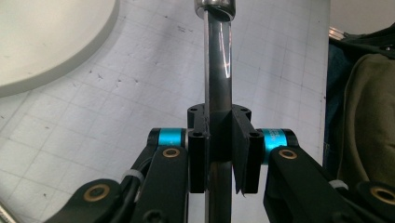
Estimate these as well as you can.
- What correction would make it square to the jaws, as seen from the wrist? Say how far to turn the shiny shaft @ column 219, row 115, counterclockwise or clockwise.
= Turn it 1 degree CW.
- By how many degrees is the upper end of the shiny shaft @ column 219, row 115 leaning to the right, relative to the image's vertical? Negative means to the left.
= -1
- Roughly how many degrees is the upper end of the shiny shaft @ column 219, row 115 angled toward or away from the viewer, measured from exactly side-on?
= 1 degree away.
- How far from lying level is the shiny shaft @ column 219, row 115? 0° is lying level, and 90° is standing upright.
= 19 degrees.
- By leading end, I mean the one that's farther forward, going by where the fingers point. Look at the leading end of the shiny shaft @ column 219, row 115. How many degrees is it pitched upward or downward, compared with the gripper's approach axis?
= 71 degrees up.
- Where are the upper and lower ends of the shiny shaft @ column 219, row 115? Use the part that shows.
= column 217, row 9 and column 221, row 222
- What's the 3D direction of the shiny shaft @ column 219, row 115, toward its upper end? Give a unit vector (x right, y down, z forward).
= (-0.01, -1.00, 0.03)
